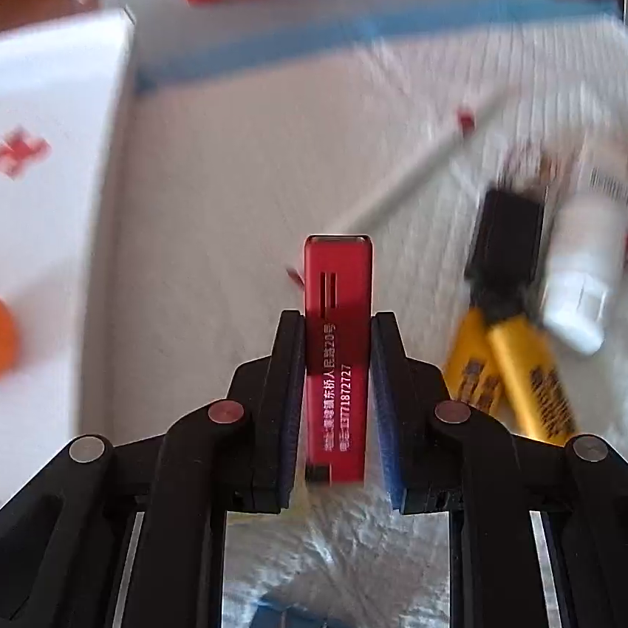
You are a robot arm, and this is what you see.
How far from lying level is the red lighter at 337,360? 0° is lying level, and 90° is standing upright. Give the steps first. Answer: Ends: lower 334,483; upper 340,235
Axis, upper to lower (right, down, forward): x=-0.01, y=0.95, z=0.31
Up: x=0.03, y=-0.38, z=-0.92
Result: 40°
